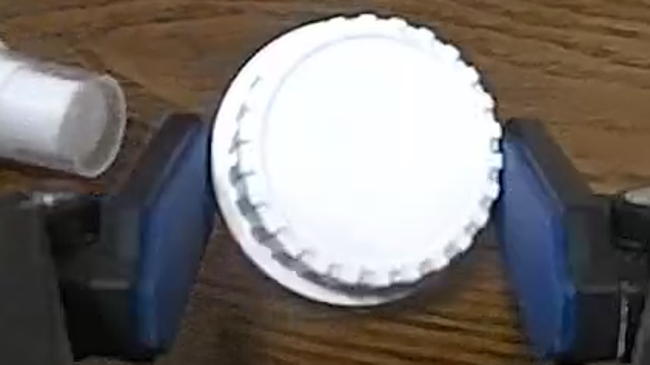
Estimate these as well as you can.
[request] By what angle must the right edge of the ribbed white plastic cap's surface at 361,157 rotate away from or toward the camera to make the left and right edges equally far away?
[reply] turn it 10° toward the camera
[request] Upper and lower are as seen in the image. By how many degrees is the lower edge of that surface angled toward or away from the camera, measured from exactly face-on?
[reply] 12° toward the camera
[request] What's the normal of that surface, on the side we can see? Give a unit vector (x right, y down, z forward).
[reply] x=0.14, y=-0.19, z=-0.97
